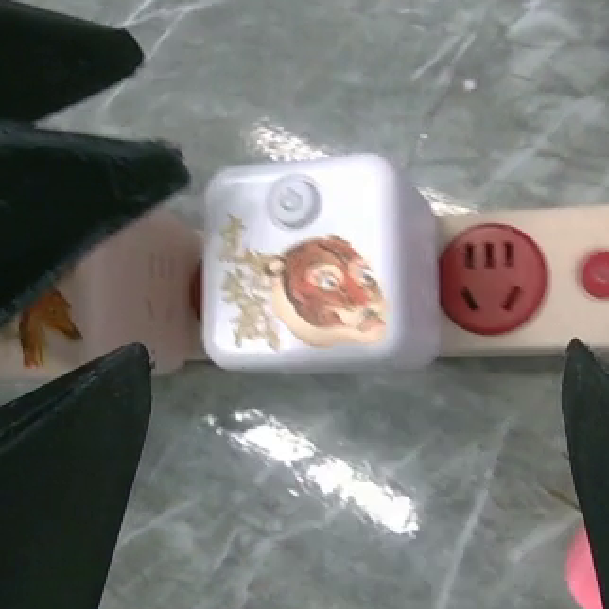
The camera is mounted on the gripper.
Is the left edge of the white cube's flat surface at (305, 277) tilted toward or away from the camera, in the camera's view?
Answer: away
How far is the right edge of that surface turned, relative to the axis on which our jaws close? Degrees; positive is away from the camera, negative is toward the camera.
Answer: -14
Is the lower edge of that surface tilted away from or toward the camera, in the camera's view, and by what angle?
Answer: toward by 8 degrees
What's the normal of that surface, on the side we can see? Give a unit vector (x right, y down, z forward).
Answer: (-0.34, -0.10, -0.94)
